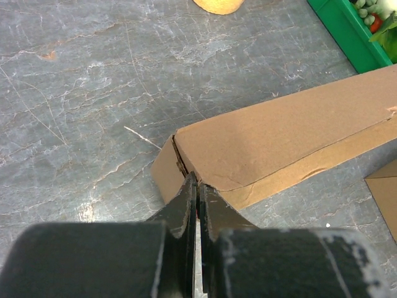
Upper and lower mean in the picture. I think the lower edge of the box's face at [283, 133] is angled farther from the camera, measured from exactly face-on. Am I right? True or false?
false
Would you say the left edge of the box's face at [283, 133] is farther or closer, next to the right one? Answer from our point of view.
closer
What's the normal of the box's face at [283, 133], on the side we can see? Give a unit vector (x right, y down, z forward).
x=0.13, y=-0.53, z=-0.84
